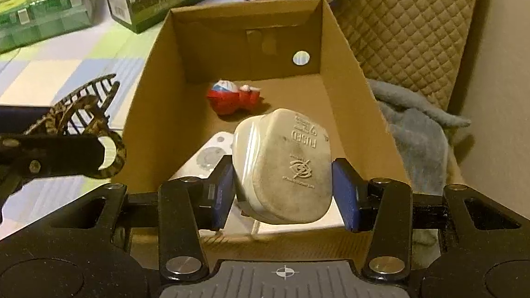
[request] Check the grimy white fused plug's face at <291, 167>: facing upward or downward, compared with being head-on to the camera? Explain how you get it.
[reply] Normal (right, down, forward): x=0.50, y=-0.26, z=-0.82
Result: Upward
